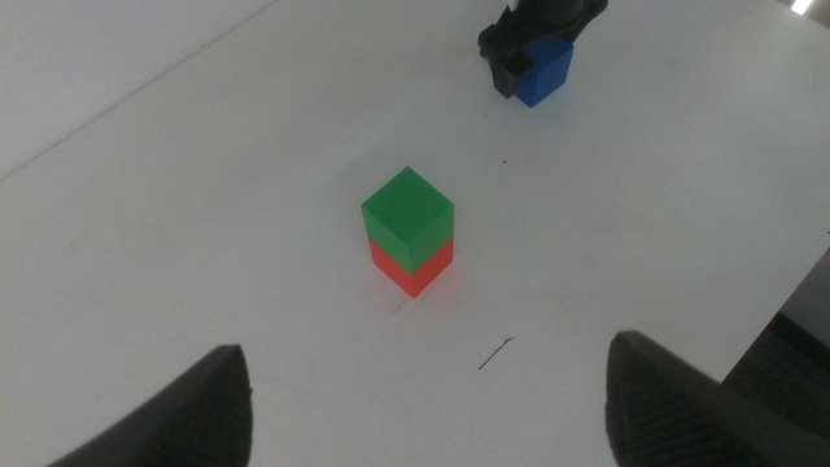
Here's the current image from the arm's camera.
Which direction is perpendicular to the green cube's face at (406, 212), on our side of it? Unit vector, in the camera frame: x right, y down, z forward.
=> [-0.01, -0.45, -0.89]
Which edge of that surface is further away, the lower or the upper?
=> the upper edge
